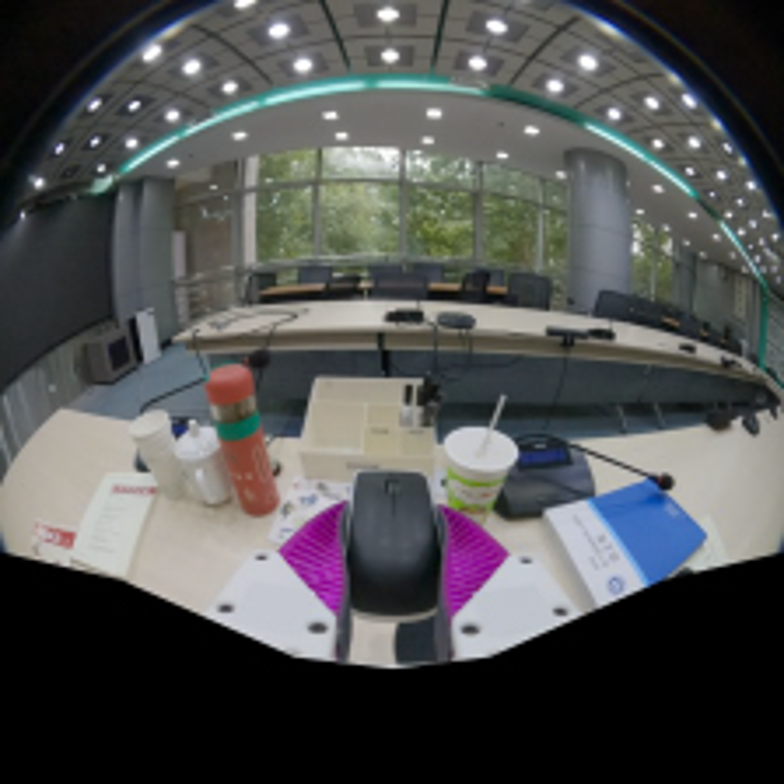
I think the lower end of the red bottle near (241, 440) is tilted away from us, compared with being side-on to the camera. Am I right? Yes.
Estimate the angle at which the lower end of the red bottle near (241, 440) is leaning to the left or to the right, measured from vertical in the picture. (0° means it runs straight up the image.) Right by 15°.
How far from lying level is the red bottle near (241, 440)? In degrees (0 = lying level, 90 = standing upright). 88°.
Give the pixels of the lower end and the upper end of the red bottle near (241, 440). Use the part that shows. (264, 513) and (225, 366)
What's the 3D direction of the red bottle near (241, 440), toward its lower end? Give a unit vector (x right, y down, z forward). [0.00, 0.92, 0.39]
